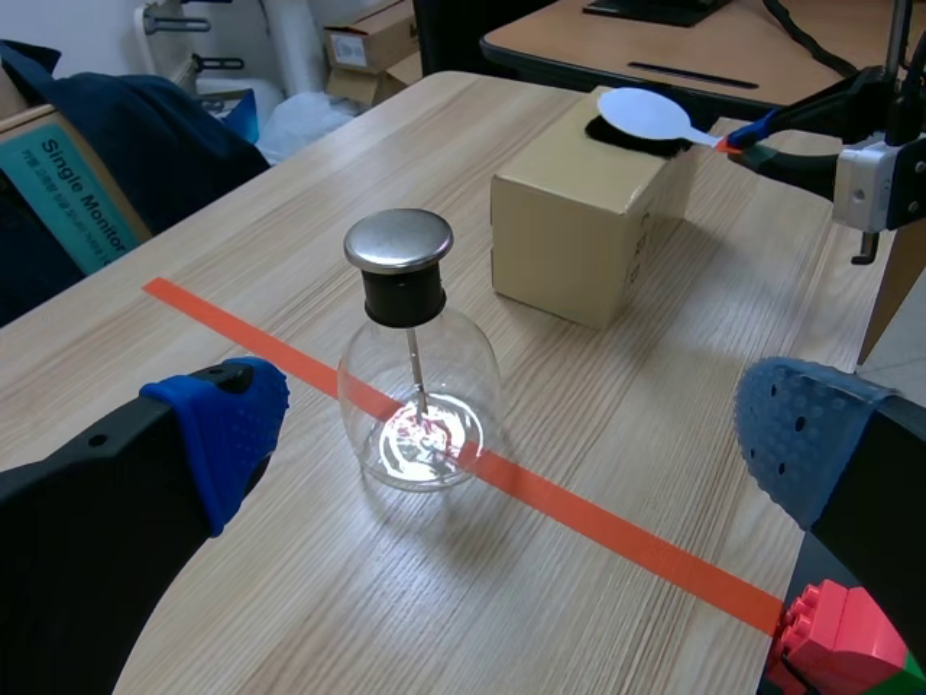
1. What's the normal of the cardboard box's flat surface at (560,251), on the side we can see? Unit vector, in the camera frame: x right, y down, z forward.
x=-0.55, y=0.61, z=-0.57
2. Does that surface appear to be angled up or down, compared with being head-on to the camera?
down
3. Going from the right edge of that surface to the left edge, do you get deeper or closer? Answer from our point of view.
deeper
